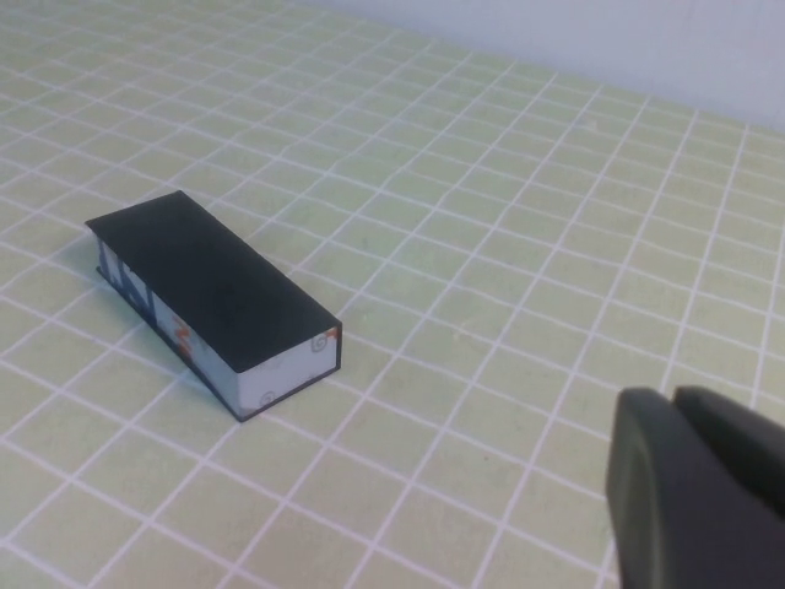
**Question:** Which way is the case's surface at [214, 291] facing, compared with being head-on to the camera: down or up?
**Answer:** Up.

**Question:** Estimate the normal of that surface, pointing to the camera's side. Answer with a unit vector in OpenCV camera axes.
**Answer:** x=0.06, y=-0.77, z=-0.64

